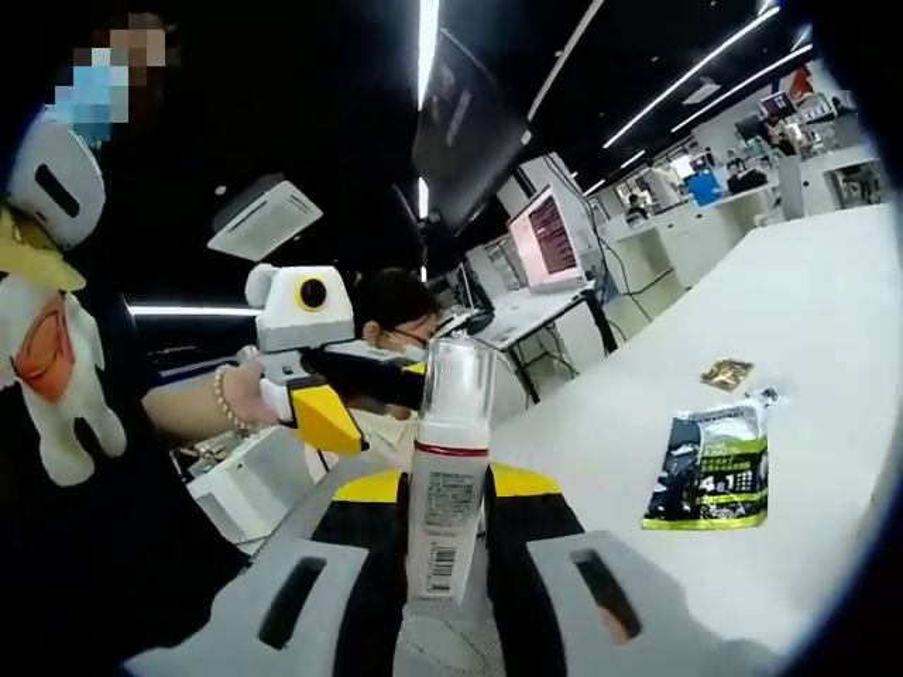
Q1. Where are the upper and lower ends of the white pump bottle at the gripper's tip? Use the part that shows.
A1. (x=462, y=336) and (x=434, y=604)

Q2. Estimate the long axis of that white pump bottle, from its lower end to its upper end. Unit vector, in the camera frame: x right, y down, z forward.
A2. [0.09, -0.99, 0.05]

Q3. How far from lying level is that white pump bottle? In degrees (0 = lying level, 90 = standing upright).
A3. 55 degrees

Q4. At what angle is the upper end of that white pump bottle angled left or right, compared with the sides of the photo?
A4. 6 degrees right

